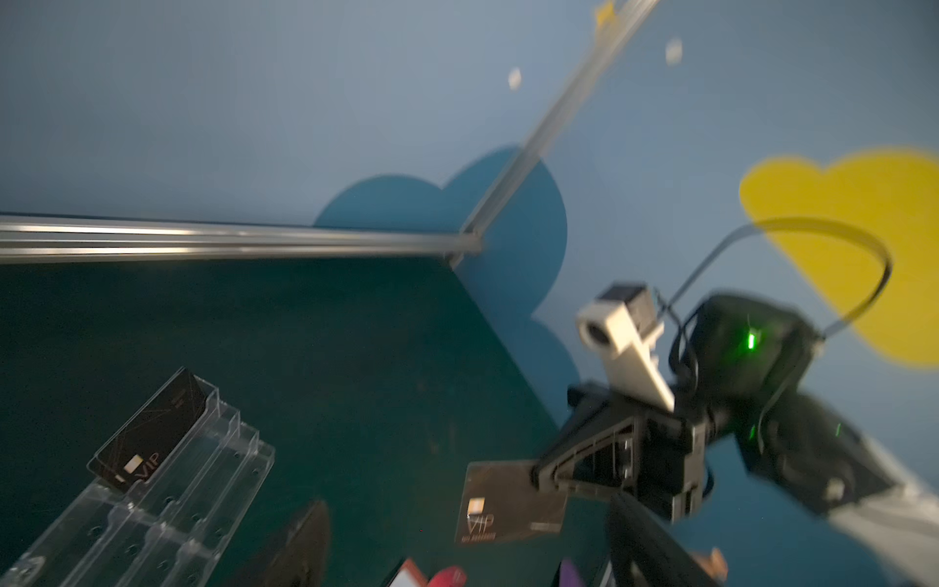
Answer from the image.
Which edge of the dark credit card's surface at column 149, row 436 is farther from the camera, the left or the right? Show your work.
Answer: Normal (right, down, forward): x=0.98, y=-0.04, z=-0.17
Result: Right.
